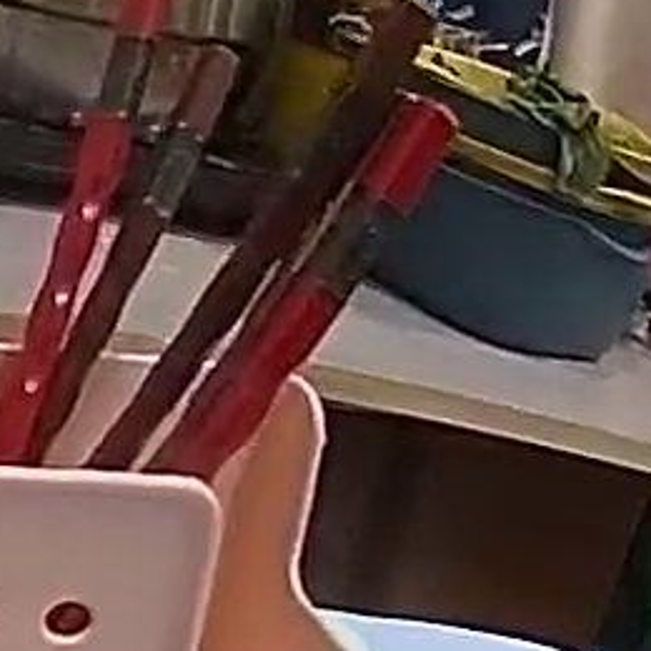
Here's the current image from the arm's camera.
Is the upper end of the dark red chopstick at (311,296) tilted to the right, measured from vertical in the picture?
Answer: Yep
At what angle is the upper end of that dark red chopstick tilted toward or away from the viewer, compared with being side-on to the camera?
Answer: 3 degrees away from the viewer
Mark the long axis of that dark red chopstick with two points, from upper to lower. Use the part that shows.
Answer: (442,103) and (171,486)
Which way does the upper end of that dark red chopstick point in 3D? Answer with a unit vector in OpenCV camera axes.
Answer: x=0.62, y=-0.78, z=0.05
